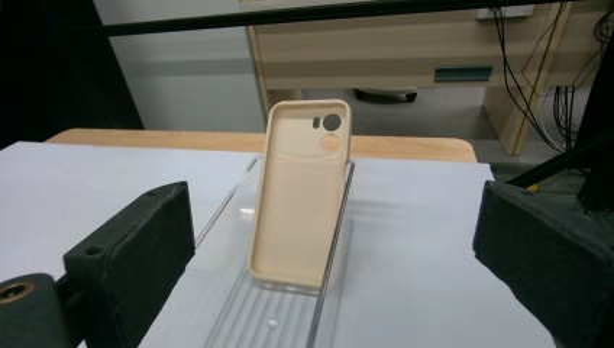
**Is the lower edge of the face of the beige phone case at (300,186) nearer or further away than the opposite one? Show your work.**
Normal (right, down, forward): x=-0.21, y=-0.33, z=-0.92
Result: nearer

